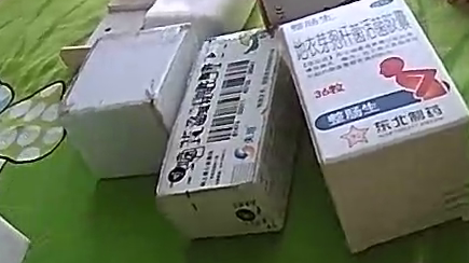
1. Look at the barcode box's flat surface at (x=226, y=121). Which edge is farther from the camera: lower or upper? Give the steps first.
Normal (right, down, forward): [-0.36, -0.67, -0.65]
Result: upper
